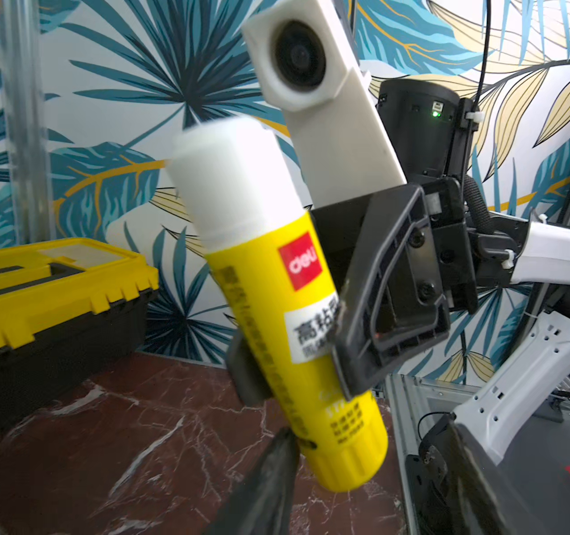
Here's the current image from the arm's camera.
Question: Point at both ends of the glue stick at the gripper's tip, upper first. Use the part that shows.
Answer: <206, 122> and <354, 489>

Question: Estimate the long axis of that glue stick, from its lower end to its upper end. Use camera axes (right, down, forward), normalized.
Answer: [-0.36, -0.91, -0.20]

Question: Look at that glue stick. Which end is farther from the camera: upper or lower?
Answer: The lower end.

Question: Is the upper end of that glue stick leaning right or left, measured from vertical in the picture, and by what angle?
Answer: Left by 22 deg.

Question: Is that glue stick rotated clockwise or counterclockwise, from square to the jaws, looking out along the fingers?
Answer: Counterclockwise.

